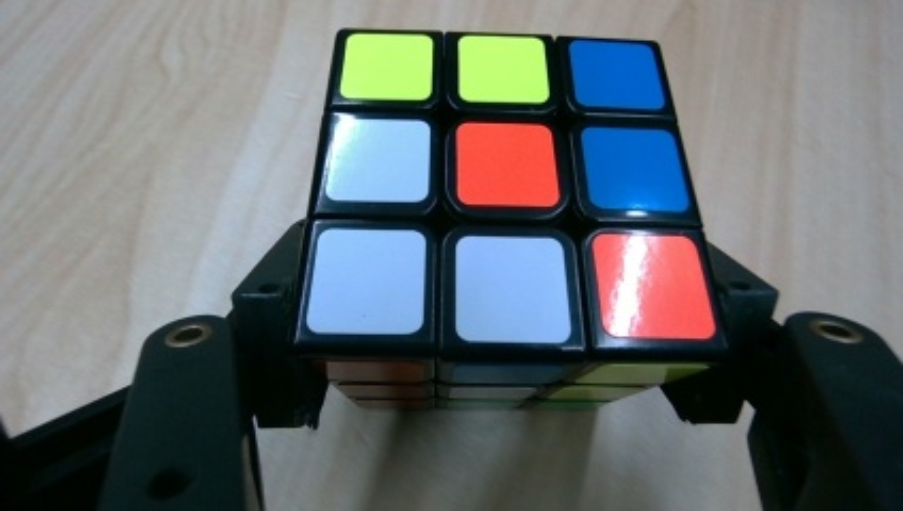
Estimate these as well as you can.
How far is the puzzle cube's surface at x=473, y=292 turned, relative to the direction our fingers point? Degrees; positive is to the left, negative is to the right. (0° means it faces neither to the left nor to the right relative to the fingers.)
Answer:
-1
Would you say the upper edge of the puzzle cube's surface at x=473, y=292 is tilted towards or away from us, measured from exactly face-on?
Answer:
away from us
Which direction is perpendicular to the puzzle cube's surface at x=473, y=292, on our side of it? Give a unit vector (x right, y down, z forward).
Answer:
(0.01, -0.40, -0.92)
